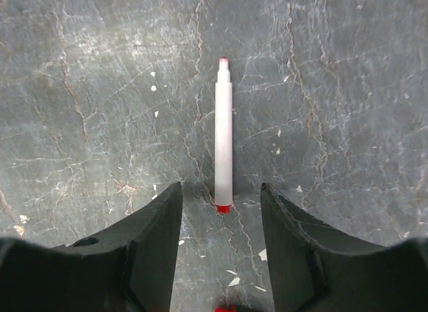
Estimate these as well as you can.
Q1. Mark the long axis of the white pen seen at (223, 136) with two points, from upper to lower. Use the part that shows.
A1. (223, 57) and (224, 212)

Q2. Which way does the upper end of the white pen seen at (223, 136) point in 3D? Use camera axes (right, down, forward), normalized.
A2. (-0.01, -0.99, -0.12)

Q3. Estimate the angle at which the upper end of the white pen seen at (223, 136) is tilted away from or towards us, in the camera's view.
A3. towards by 3 degrees

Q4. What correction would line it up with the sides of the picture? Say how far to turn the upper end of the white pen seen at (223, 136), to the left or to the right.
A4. 0 degrees

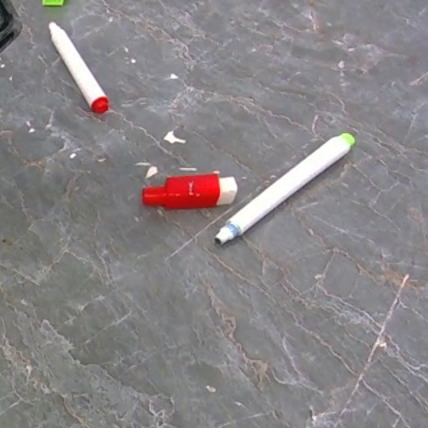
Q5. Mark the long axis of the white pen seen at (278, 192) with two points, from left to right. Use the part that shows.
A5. (215, 242) and (352, 135)

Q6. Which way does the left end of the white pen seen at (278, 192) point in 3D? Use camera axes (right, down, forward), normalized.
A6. (-0.63, 0.55, -0.55)

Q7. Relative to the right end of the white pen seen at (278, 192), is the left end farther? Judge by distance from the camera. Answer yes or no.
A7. no

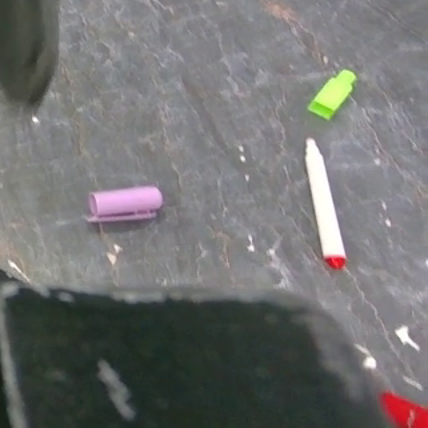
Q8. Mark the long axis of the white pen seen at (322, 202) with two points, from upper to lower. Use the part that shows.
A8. (310, 139) and (336, 268)

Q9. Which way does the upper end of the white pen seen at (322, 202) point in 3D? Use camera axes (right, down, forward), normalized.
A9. (-0.03, -0.89, 0.45)

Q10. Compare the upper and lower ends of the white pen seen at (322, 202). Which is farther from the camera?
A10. upper

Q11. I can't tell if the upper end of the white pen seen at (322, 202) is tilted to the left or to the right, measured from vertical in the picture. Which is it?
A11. left

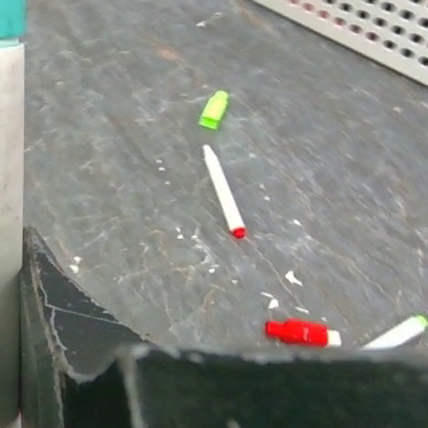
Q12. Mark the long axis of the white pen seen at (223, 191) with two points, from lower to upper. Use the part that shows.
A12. (241, 238) and (205, 145)

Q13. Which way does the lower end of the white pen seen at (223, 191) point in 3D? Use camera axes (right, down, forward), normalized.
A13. (0.26, 0.79, -0.56)

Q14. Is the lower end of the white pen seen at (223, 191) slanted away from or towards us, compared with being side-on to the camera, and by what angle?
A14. towards by 36 degrees

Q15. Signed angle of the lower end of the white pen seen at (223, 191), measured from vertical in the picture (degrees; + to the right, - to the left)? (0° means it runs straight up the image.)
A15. 21

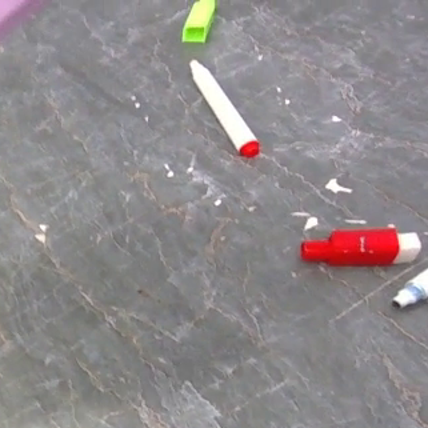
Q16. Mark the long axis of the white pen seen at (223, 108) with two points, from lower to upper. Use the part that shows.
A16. (254, 156) and (192, 60)

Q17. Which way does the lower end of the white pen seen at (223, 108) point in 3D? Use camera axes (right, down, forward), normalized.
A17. (0.36, 0.71, -0.60)

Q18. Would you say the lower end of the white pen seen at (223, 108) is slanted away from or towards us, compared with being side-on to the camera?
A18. towards

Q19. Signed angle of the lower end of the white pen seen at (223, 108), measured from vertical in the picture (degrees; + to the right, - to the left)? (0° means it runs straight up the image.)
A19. 33

